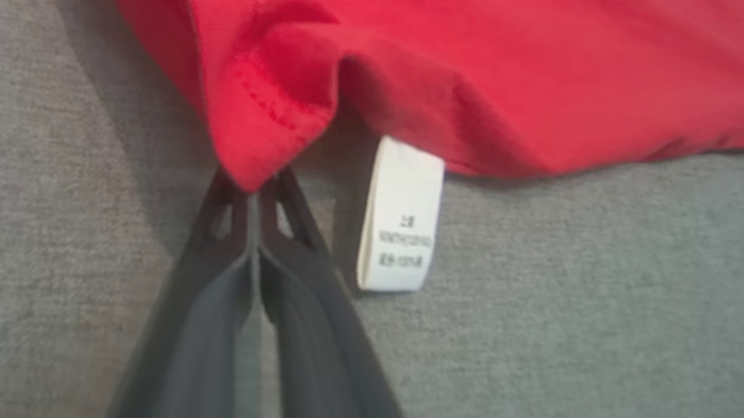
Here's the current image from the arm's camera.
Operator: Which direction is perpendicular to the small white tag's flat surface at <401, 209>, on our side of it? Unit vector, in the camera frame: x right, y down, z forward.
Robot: x=0.61, y=-0.16, z=-0.78
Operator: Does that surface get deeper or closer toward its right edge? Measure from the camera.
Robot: Deeper.
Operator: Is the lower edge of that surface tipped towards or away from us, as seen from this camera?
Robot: Towards.
